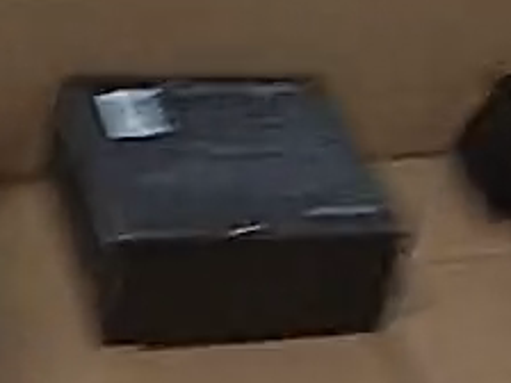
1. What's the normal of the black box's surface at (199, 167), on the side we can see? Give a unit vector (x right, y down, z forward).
x=0.18, y=-0.80, z=-0.57
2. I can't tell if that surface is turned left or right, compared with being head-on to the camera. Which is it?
right
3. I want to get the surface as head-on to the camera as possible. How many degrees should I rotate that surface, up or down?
turn it down by 55 deg
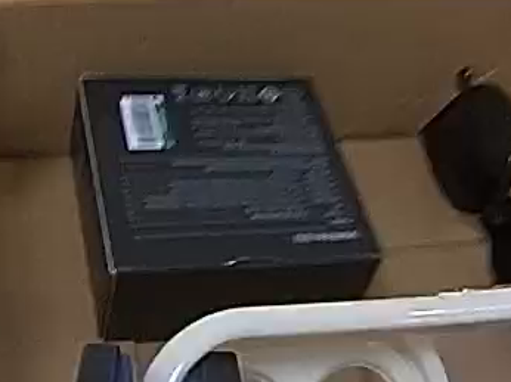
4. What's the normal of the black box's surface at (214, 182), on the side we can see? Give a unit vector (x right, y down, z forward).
x=0.22, y=-0.65, z=-0.73
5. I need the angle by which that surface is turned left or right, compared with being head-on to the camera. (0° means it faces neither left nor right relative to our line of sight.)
right by 14 deg
